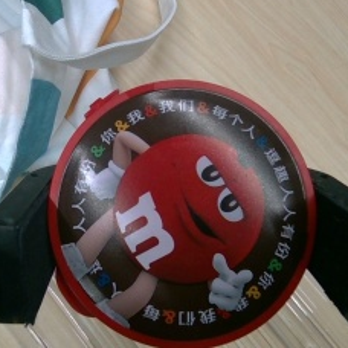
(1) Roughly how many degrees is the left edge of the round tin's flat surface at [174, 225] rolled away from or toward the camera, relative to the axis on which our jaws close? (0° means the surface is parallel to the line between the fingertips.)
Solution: 2° toward
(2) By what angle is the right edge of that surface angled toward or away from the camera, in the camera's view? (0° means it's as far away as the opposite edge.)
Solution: 7° away
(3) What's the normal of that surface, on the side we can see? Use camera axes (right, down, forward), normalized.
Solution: (0.12, 0.00, -0.99)
